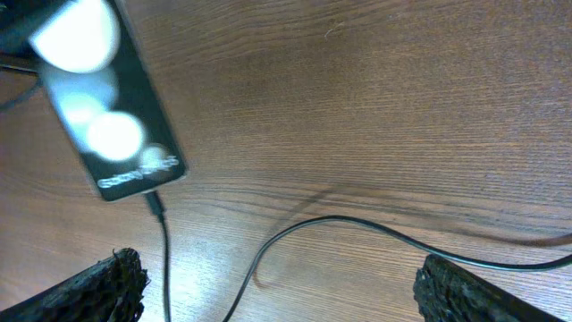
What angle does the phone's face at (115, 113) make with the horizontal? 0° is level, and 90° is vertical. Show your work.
Normal (right, down, forward): (0.09, 0.24, -0.97)
Up: (-0.48, 0.07, -0.88)
Result: 35 deg.
